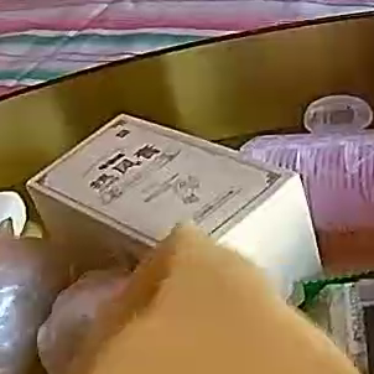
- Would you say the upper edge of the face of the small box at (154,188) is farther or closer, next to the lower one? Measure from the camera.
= farther
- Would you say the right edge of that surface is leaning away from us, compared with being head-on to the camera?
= no
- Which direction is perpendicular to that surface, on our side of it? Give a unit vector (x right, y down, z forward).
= x=-0.28, y=-0.79, z=-0.55
